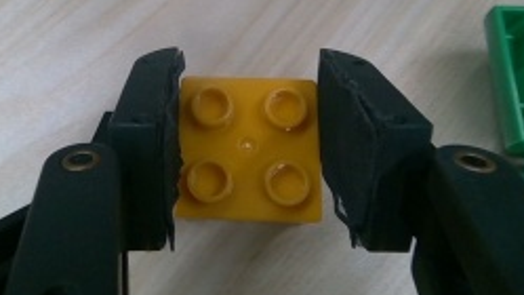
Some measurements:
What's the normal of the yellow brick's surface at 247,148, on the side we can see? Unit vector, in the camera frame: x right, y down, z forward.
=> (0.11, -0.07, -0.99)
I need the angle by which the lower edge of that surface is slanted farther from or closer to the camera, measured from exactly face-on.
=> 4 degrees closer to the camera
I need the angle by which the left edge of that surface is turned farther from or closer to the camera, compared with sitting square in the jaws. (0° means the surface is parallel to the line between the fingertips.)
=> 0 degrees
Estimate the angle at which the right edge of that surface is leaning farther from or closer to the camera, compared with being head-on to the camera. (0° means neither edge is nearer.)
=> 5 degrees farther from the camera
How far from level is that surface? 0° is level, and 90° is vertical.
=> 6 degrees
